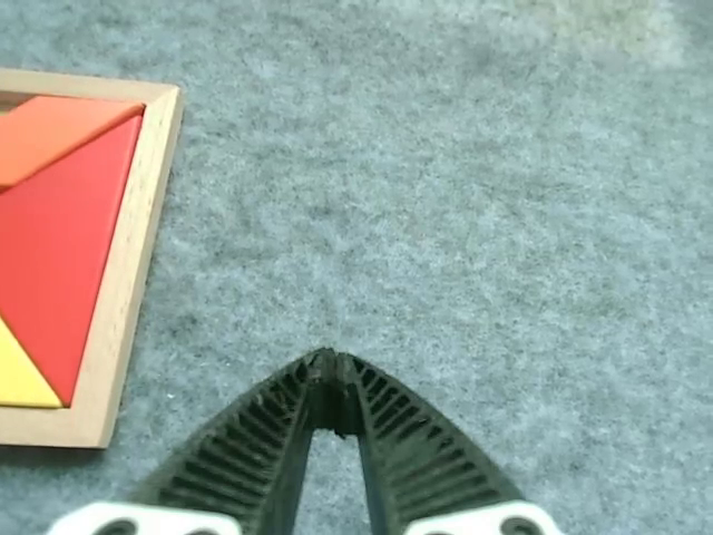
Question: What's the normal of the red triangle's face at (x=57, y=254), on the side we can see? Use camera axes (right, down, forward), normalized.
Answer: (0.11, -0.34, -0.93)

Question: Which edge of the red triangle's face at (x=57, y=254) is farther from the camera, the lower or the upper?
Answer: The upper edge.

